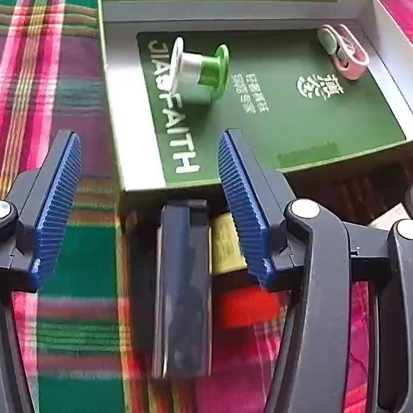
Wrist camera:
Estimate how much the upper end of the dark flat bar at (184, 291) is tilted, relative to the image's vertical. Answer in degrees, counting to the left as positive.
-1

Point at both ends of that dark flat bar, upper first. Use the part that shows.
(185, 201) and (182, 380)

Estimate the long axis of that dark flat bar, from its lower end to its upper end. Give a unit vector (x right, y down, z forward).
(-0.04, -0.96, 0.29)

